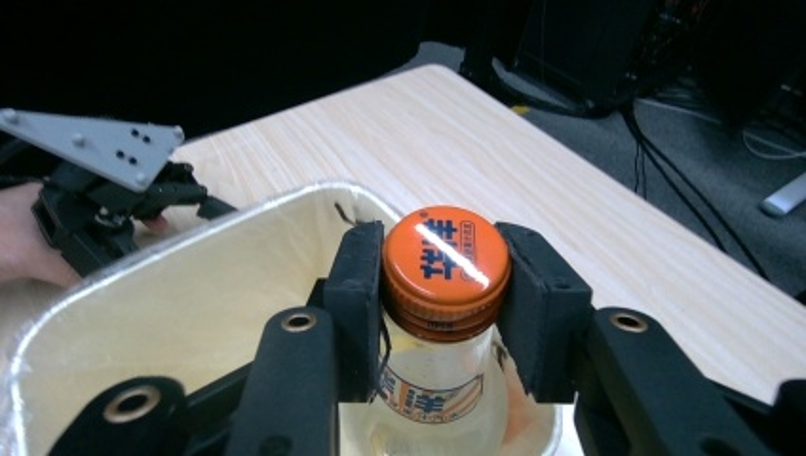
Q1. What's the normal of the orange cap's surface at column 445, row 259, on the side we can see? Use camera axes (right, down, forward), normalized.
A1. (0.02, -0.69, -0.73)

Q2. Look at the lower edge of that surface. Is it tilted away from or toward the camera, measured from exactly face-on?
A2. Toward.

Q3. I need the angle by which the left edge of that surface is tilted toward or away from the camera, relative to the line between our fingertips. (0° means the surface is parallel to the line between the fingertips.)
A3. Toward by 1 deg.

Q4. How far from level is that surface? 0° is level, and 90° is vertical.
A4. 4 deg.

